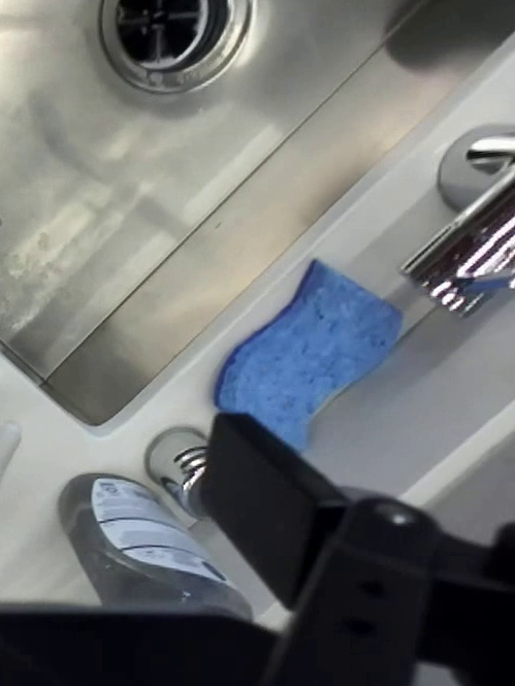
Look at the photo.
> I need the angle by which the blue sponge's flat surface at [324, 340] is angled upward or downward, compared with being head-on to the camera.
14° down
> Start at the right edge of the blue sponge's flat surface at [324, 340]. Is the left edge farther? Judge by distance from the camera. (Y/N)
N
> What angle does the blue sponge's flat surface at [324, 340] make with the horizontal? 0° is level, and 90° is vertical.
2°
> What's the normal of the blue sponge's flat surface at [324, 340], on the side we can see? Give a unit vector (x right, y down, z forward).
x=0.42, y=0.22, z=-0.88
